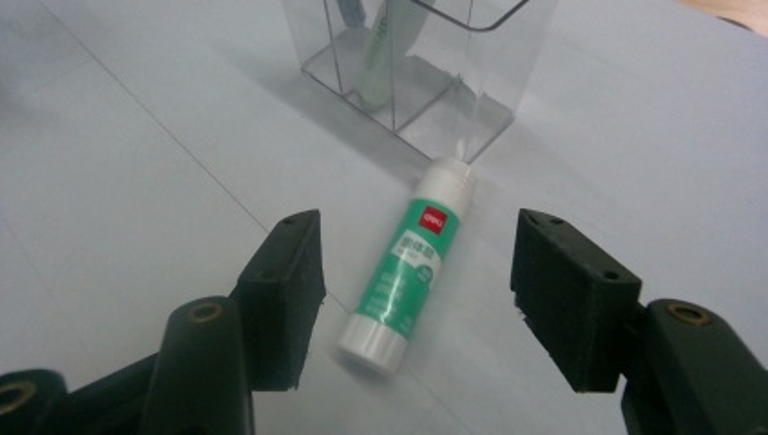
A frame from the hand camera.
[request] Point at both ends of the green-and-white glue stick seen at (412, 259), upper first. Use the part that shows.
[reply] (462, 158) and (360, 364)
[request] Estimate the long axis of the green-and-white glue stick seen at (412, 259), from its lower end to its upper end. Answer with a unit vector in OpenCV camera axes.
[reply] x=0.45, y=-0.80, z=0.40
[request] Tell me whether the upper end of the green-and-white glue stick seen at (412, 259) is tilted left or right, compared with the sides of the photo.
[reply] Right.
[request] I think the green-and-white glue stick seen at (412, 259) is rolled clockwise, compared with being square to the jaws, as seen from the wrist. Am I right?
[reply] Yes.
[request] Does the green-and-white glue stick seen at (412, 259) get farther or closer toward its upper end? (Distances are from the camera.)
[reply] Farther.
